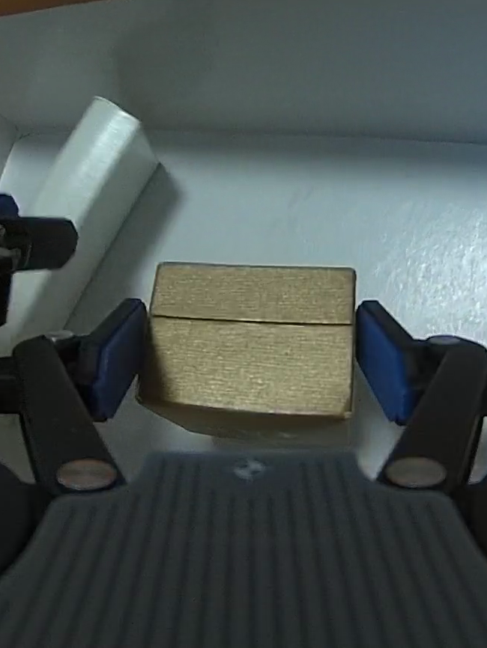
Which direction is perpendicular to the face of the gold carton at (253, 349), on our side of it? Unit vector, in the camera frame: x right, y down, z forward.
x=-0.15, y=-0.27, z=-0.95
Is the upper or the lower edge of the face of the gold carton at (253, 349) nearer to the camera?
Lower
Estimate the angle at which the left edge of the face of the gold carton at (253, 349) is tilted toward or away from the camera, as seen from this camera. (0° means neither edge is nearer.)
Away by 8 degrees
